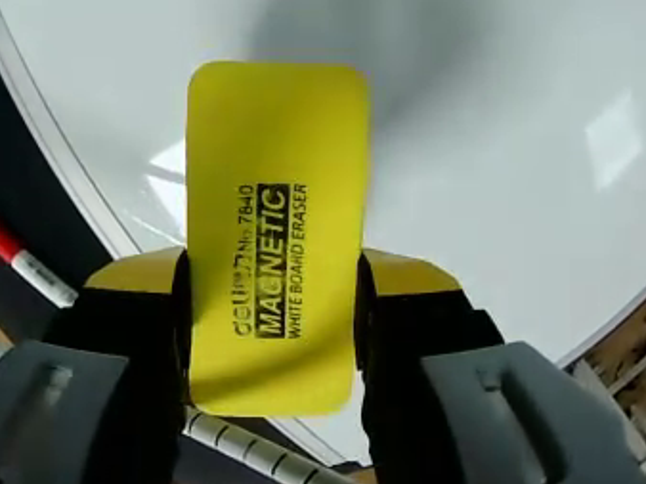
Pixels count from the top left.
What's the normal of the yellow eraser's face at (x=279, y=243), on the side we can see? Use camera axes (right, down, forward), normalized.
(0.14, 0.26, -0.96)

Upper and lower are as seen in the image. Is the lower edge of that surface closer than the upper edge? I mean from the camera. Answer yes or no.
no

